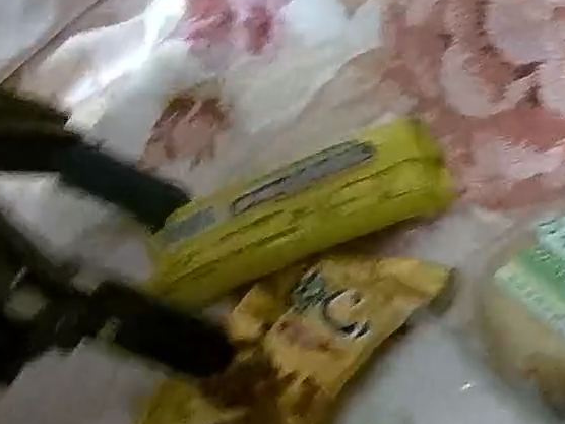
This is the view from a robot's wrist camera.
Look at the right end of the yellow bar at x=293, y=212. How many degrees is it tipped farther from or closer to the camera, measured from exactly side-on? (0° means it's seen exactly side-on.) closer by 6 degrees
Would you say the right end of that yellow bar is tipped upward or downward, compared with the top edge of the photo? up
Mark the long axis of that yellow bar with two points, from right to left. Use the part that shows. x=444, y=154 and x=146, y=279
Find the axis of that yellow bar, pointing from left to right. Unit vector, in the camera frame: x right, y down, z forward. x=0.92, y=-0.38, z=-0.11
